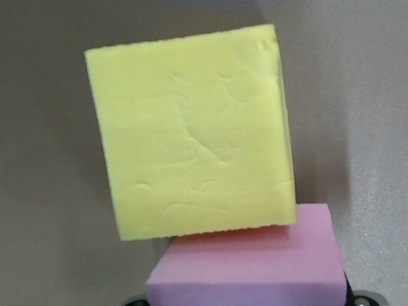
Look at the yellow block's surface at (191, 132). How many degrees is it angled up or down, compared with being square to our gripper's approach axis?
0 deg.
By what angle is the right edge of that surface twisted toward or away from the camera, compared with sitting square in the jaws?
3 deg toward the camera.
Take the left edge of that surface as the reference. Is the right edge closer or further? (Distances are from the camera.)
Closer.
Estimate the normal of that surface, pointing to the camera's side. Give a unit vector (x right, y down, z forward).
[-0.26, 0.14, -0.96]
